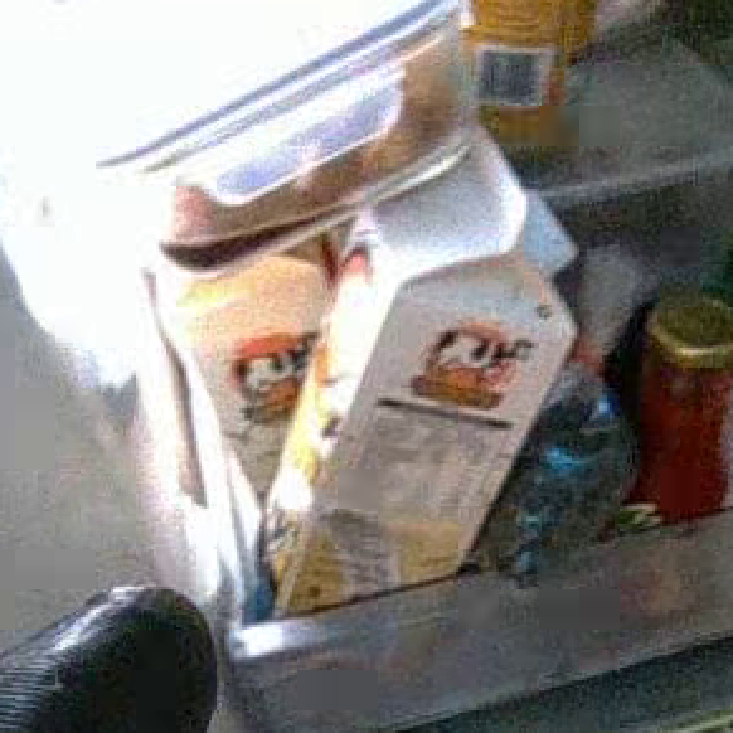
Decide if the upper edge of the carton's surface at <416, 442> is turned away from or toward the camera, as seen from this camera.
toward the camera

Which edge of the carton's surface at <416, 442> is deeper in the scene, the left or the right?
the right edge

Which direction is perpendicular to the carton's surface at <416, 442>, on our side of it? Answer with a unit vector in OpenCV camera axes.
[0.10, 0.56, -0.82]

